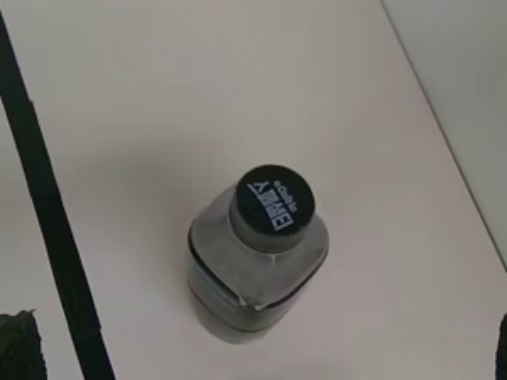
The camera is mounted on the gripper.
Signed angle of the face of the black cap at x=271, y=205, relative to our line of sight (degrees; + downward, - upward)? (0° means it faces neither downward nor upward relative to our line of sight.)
-25
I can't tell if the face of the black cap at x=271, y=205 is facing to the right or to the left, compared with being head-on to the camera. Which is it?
To the right
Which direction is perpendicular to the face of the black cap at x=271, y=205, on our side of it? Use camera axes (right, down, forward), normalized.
x=0.12, y=-0.43, z=-0.89
